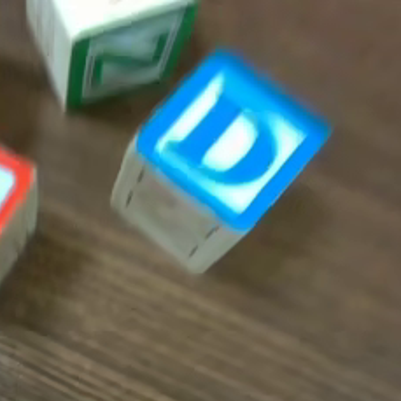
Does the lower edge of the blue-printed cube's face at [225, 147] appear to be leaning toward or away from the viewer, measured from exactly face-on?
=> Toward
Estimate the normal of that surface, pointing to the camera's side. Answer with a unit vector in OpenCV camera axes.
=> [0.24, -0.37, -0.90]
